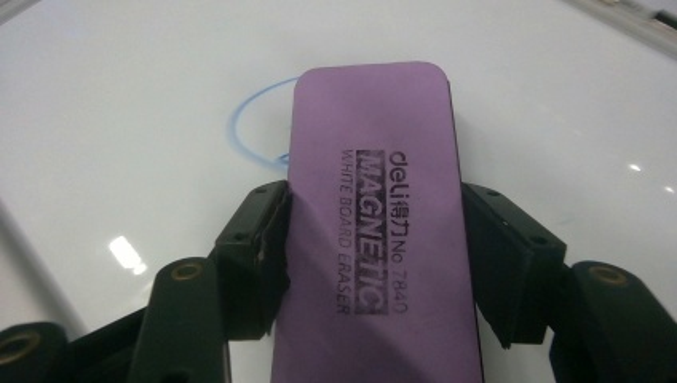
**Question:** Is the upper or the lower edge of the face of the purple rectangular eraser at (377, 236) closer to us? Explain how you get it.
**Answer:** Normal (right, down, forward): x=-0.10, y=-0.32, z=-0.94
Result: Lower.

